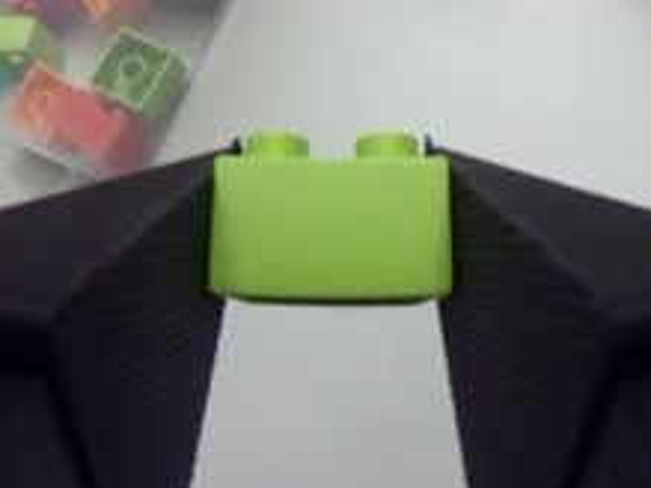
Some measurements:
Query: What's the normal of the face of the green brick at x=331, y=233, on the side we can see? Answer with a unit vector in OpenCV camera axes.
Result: (-0.02, 0.03, -1.00)
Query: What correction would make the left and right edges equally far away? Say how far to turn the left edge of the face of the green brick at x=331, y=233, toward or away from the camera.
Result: Turn it toward the camera by 1 degree
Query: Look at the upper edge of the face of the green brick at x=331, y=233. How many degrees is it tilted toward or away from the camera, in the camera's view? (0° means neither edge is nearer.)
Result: Toward by 1 degree
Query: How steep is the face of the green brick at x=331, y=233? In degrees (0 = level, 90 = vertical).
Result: 17 degrees
